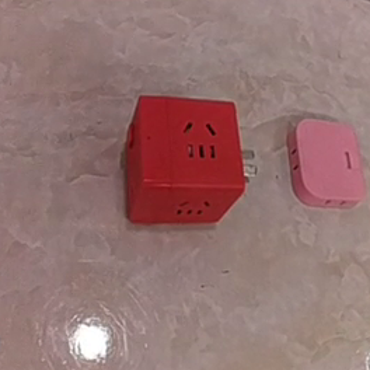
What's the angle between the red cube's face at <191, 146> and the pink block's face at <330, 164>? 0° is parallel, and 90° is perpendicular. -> 1°
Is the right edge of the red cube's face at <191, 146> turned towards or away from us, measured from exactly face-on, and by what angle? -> 16° away
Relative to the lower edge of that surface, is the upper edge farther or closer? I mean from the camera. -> Farther
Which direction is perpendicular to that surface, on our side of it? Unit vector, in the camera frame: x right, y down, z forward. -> x=0.22, y=-0.39, z=-0.89
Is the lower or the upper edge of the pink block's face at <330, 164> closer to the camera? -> Lower
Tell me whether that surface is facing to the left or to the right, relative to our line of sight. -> Right
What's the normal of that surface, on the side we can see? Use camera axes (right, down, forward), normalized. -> x=0.23, y=-0.38, z=-0.90
